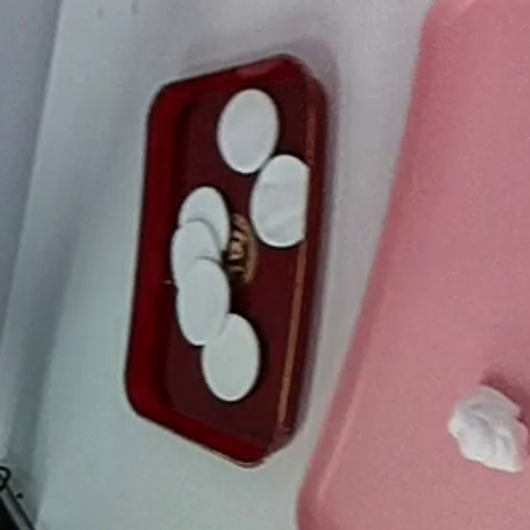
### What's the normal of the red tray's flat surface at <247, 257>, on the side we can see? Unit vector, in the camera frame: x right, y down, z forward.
[-0.72, -0.09, -0.69]

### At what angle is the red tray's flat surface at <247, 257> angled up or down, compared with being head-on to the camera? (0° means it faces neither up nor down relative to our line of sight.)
up by 8 degrees

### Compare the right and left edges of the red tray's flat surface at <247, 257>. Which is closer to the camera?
the right edge

